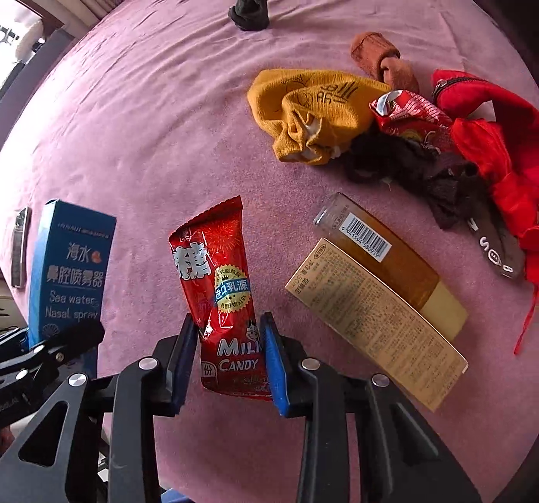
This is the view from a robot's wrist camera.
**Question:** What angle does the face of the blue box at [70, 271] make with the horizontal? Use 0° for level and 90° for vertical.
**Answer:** 75 deg

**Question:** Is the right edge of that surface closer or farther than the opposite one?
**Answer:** farther

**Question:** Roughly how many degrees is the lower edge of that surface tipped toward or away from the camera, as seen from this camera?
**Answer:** away from the camera by 11 deg

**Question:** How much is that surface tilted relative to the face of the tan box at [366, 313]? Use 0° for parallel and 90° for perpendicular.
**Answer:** 76 deg

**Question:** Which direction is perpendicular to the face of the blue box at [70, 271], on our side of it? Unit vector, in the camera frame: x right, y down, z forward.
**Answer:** x=0.88, y=0.12, z=-0.46

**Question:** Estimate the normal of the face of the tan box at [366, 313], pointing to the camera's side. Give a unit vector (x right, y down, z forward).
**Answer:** x=-0.20, y=-0.23, z=-0.95

